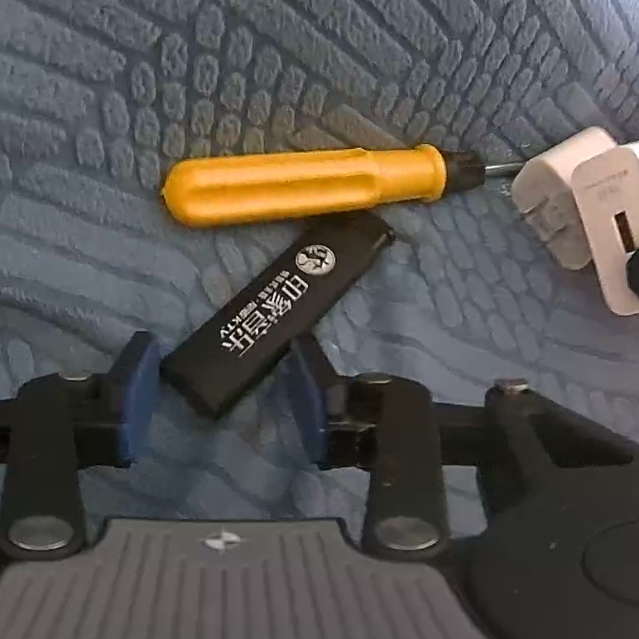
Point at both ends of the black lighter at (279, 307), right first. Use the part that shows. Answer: (374, 210) and (181, 401)
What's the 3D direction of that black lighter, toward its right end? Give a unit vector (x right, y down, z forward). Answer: (0.60, -0.65, 0.47)
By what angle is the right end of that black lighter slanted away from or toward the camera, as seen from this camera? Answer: 27° away from the camera
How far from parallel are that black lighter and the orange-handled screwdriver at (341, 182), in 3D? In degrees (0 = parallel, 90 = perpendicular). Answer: 31°
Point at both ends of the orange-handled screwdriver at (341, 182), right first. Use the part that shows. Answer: (519, 164) and (161, 200)
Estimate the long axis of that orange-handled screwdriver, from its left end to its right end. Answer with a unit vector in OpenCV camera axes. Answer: (0.87, -0.18, 0.45)
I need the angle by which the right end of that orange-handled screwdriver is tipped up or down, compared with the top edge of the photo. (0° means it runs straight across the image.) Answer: 6° up
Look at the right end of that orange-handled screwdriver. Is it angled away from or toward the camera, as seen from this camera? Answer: away from the camera
